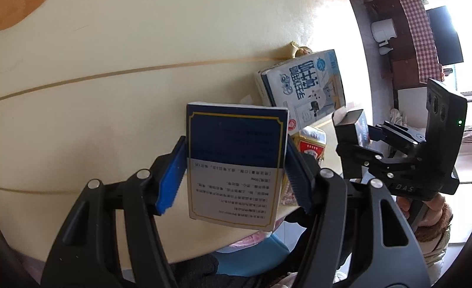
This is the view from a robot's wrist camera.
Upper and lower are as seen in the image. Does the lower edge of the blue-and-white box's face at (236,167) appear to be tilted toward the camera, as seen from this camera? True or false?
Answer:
False.
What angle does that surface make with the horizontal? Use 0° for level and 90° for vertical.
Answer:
40°.
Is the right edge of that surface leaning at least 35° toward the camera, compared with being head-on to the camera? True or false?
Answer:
False.
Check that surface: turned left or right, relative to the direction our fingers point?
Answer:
Left.
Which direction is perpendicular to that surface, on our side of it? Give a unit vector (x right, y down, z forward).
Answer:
(-0.21, 0.25, -0.94)
